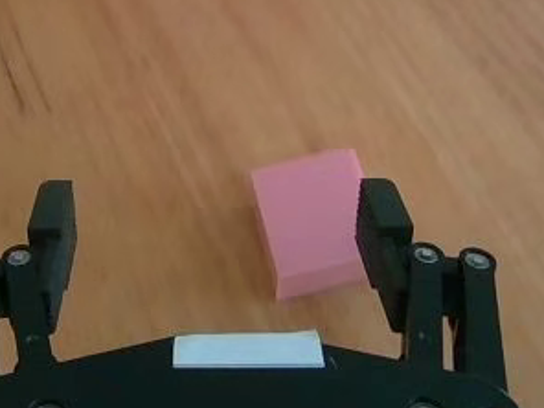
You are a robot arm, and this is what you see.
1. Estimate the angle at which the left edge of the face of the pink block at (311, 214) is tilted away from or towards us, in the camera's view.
Towards by 3 degrees.
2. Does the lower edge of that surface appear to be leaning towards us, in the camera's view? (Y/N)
Y
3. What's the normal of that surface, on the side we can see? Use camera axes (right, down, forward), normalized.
[0.00, -0.29, -0.96]
